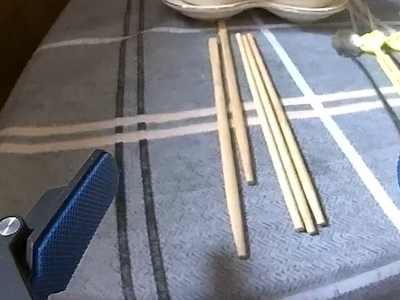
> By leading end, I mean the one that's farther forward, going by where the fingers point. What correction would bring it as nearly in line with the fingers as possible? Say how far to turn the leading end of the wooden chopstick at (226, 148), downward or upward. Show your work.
Ends: upper (213, 37); lower (242, 258)
Axis, lower to upper (right, down, forward): [-0.03, -0.72, 0.69]
Fingers: [0.14, -0.52, 0.84]
Result: Turn it 16° down.
